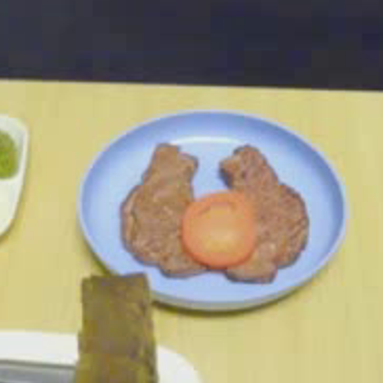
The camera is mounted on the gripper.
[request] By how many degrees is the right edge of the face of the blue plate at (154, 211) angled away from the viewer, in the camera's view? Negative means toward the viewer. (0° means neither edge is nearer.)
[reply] 0
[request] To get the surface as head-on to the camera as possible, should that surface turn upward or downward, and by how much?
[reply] Turn it 37 degrees down
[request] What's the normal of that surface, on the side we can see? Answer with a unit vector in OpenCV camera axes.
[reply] (0.05, -0.62, -0.78)
